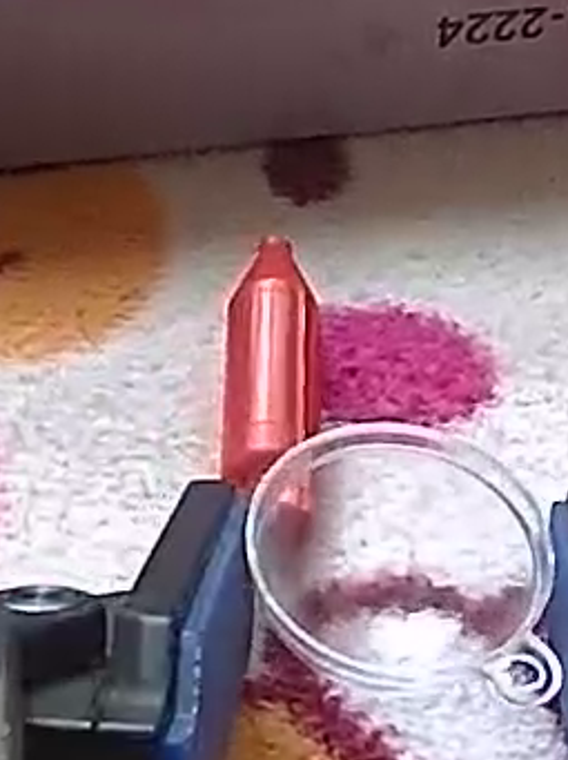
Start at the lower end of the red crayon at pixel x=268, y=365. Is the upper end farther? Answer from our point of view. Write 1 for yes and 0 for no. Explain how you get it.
Ends: upper x=279, y=237; lower x=257, y=492
Axis, lower to upper (right, down, forward): x=0.06, y=-0.72, z=0.69
Result: 1
